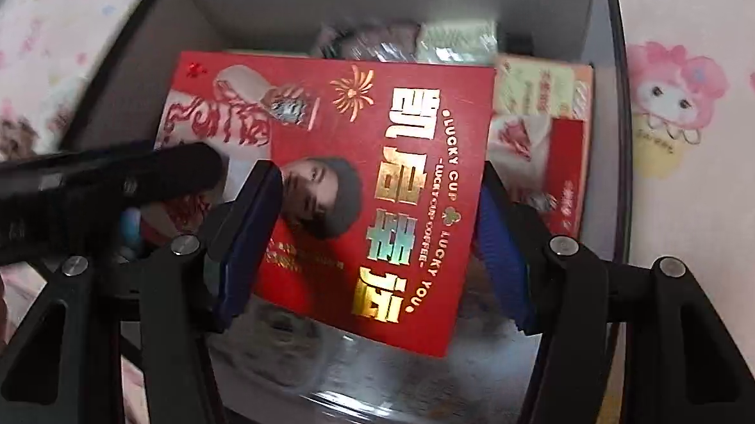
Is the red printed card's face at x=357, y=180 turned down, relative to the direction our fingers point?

No.

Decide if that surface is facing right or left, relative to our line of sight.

Left.

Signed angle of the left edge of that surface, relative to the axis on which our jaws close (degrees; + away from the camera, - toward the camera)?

22

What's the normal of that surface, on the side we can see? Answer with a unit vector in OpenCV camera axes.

(-0.36, 0.02, -0.93)

